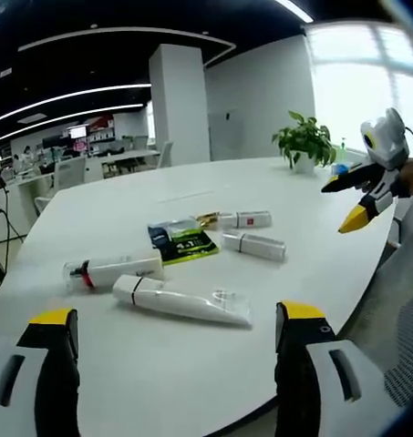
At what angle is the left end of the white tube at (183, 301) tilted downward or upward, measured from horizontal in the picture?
upward by 12°

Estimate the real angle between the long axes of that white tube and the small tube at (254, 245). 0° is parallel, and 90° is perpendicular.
21°

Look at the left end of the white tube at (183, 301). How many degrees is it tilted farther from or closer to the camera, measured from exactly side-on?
farther from the camera by 8°

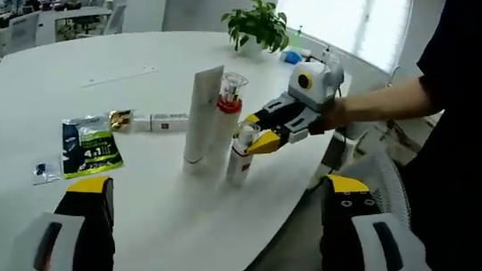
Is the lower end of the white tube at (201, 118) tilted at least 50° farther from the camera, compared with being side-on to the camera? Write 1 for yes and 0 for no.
0

